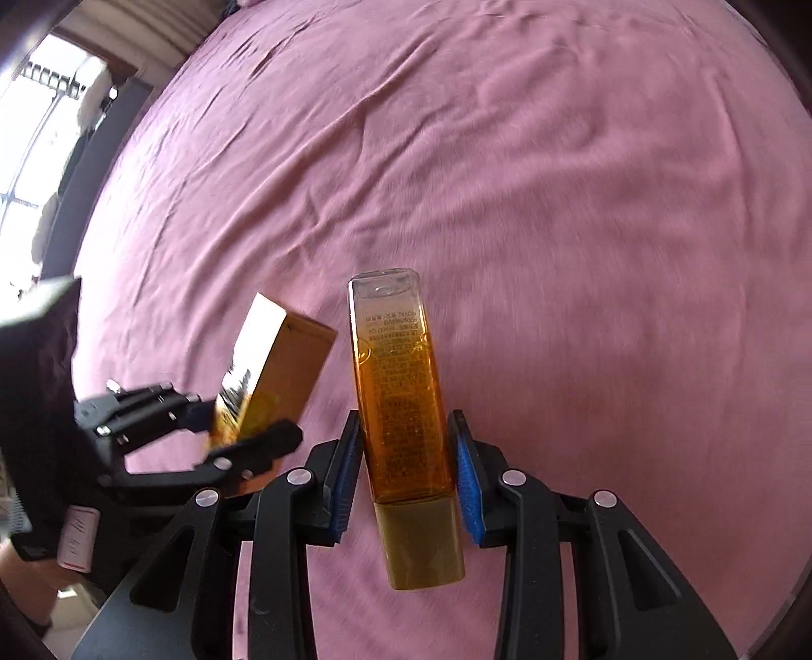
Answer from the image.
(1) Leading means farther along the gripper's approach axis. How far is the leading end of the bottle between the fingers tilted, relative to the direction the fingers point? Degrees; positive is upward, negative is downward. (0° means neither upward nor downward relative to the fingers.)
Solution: 57
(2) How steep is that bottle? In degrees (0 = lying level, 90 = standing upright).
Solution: 8 degrees
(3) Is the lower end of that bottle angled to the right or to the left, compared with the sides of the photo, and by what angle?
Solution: 9 degrees right
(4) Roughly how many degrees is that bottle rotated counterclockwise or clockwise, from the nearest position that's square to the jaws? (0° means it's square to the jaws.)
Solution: 10 degrees CCW
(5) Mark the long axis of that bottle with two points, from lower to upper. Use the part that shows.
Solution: [428, 587] and [381, 270]
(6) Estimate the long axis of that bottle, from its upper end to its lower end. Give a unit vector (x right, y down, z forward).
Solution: (0.15, 0.93, -0.33)
